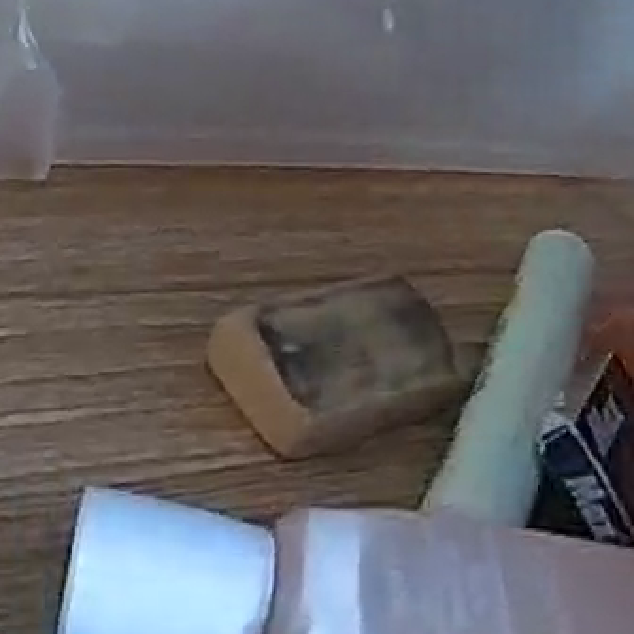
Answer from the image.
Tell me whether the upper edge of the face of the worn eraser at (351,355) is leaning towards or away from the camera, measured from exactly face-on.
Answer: away
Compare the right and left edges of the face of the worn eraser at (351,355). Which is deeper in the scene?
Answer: right
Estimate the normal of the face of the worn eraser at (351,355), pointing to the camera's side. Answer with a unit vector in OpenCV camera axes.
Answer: x=0.37, y=-0.68, z=-0.63
